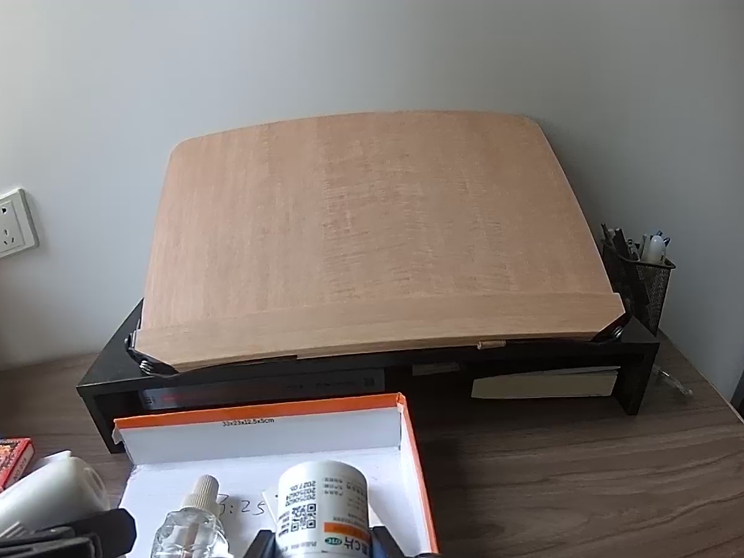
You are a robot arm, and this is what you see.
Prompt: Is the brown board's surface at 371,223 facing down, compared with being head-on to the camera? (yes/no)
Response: no

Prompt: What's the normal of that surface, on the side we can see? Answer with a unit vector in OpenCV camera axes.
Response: x=-0.01, y=-0.54, z=-0.84

